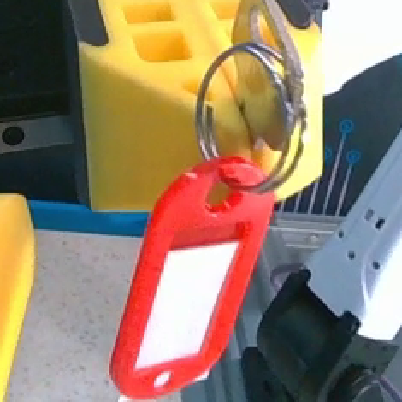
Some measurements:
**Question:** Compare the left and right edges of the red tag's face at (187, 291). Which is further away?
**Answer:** Right.

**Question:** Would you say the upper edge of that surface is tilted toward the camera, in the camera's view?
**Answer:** Yes.

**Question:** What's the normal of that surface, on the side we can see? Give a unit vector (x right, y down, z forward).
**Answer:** (0.27, 0.62, -0.74)

